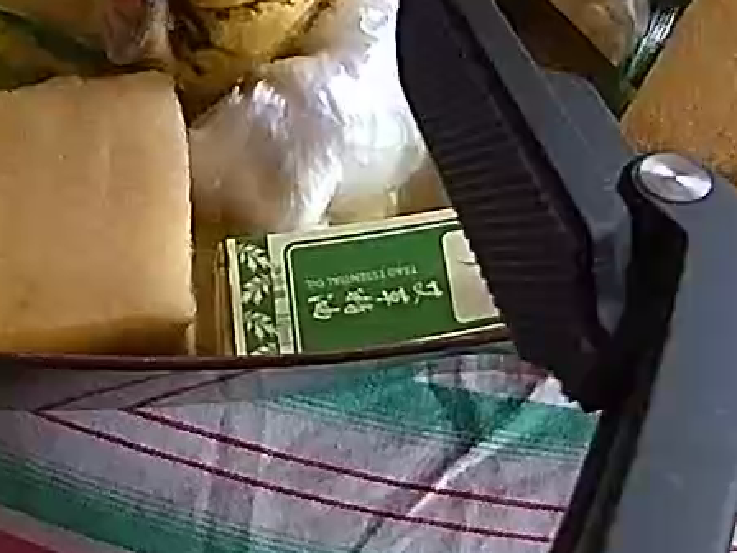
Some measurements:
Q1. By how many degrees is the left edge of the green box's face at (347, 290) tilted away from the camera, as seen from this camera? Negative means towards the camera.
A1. -8

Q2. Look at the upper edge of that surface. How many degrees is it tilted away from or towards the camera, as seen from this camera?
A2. Away by 15°.

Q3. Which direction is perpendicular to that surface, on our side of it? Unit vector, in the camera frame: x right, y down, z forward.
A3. (0.14, -0.27, -0.95)

